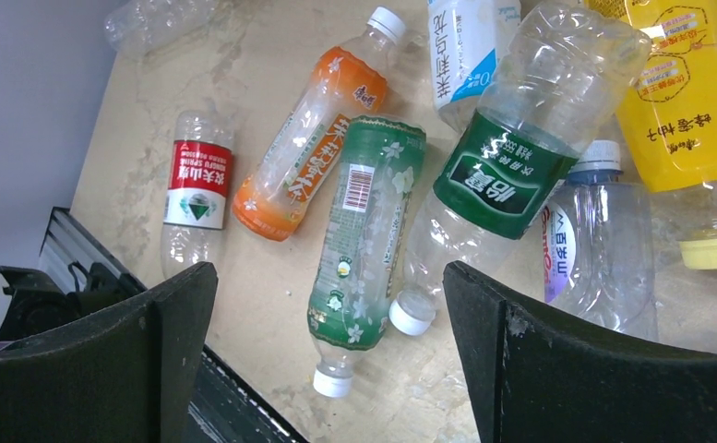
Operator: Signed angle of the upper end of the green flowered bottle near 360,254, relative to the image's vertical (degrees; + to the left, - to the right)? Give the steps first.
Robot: Ends: upper 389,116; lower 330,397
Result: -12
